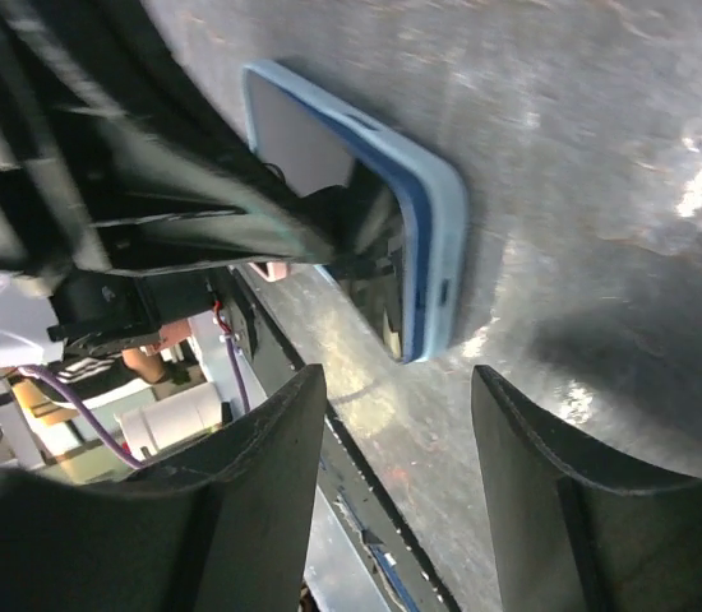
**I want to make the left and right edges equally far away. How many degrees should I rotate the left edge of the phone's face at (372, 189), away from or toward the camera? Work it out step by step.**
Normal (right, down, forward): x=-0.89, y=0.30, z=-0.34
Result: Turn it 63° toward the camera.

